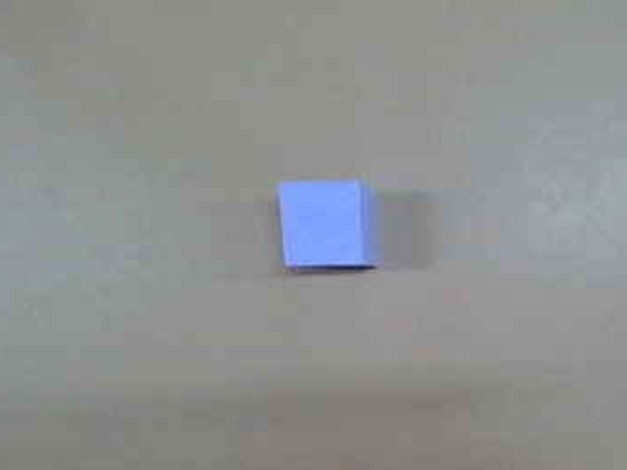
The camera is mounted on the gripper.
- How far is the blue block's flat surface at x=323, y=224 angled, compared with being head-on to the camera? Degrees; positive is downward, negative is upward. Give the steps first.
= Normal (right, down, forward): (-0.29, 0.03, -0.96)
Result: 1
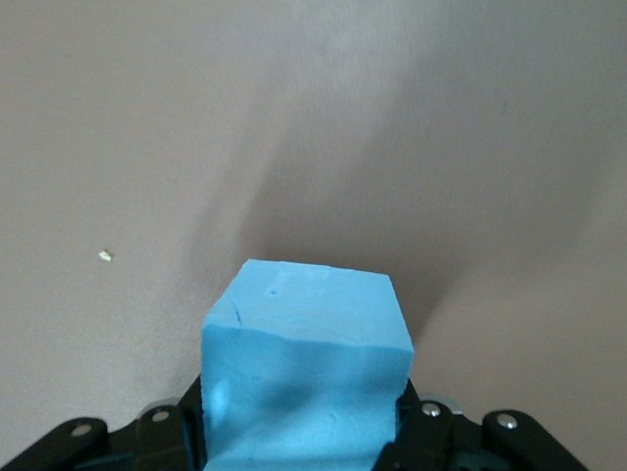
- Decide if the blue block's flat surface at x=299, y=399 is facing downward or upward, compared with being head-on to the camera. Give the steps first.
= Normal (right, down, forward): (-0.01, 0.19, -0.98)
Result: Downward
